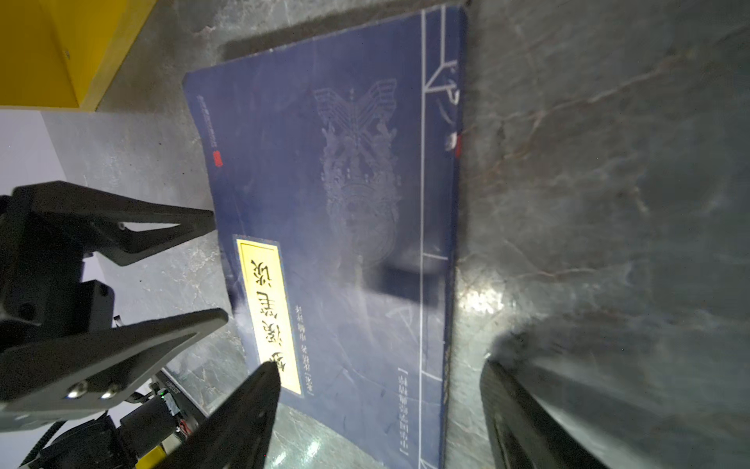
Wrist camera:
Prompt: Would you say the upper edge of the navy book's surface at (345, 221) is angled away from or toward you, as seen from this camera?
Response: toward

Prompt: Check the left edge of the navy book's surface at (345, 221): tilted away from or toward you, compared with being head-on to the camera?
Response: away

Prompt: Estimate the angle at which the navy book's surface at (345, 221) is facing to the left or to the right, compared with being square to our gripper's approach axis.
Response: left by 28°

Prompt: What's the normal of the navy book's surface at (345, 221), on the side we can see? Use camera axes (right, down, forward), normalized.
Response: (-0.47, 0.32, -0.82)

